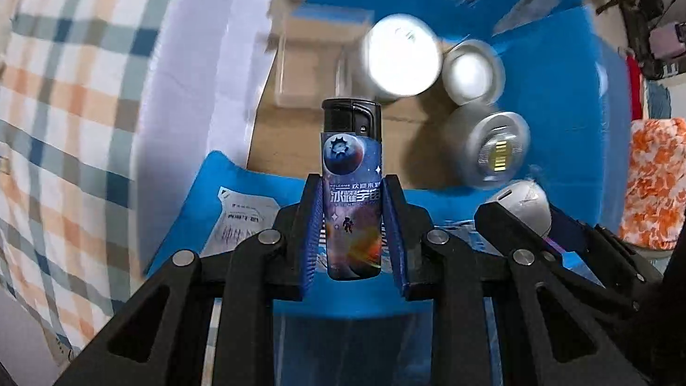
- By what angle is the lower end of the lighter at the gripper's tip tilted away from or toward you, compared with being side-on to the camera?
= away by 4 deg
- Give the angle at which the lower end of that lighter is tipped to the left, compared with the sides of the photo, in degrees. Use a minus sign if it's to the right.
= 1
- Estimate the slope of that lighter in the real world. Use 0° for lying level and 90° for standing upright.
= 4 deg
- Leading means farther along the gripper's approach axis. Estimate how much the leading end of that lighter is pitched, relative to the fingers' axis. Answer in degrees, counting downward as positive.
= -62
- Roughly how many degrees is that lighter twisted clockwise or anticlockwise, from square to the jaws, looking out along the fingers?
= clockwise by 1 deg
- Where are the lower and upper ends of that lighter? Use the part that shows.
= (x=350, y=280) and (x=354, y=97)
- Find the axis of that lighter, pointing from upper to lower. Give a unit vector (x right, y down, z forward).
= x=-0.02, y=1.00, z=0.08
